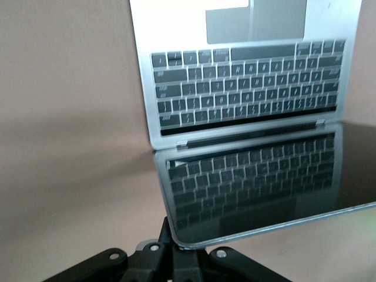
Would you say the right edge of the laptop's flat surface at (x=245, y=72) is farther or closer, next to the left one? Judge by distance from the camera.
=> Farther
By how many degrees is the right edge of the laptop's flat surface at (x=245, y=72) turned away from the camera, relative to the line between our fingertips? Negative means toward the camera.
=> 13
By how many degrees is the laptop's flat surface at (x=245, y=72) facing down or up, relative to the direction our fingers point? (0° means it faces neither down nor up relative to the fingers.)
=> 14° down
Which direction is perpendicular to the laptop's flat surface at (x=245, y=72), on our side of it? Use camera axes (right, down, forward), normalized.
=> [0.22, 0.31, -0.92]
